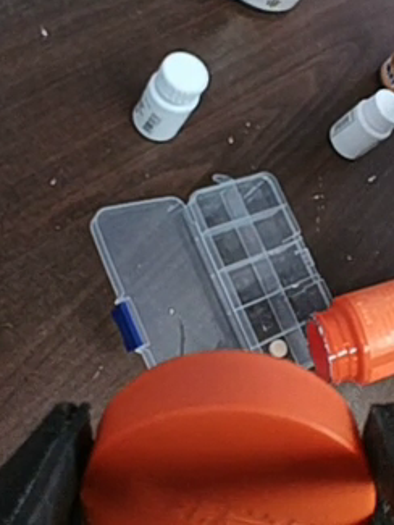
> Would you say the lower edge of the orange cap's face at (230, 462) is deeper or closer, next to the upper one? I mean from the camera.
deeper
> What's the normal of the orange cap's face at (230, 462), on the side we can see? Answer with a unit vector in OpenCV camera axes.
[-0.04, 0.32, -0.95]
